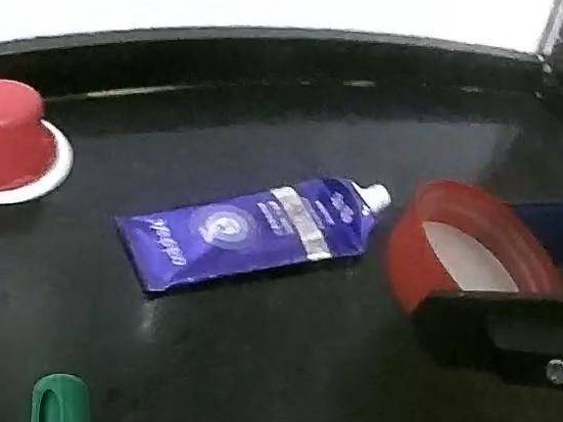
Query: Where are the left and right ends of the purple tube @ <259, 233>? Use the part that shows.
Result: <127, 265> and <392, 204>
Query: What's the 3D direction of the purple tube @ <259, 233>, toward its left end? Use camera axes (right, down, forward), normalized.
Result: [-0.86, 0.20, -0.47]
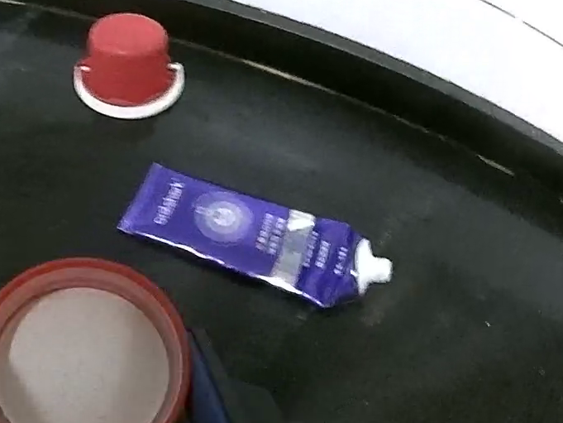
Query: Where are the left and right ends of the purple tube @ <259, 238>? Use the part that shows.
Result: <130, 191> and <387, 287>
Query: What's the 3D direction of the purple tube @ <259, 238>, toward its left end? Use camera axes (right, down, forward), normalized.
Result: [-0.94, -0.33, 0.03]
